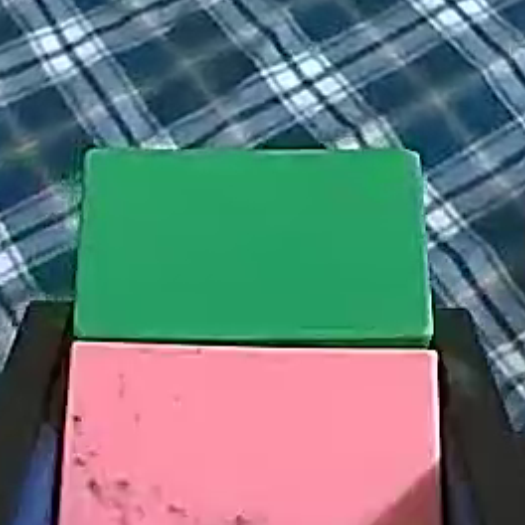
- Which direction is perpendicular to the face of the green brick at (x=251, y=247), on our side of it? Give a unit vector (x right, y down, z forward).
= [0.02, -0.42, -0.91]
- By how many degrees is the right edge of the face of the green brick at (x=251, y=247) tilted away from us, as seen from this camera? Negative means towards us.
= 1
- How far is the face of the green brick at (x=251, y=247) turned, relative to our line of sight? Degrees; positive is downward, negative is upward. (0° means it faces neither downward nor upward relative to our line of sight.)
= -26
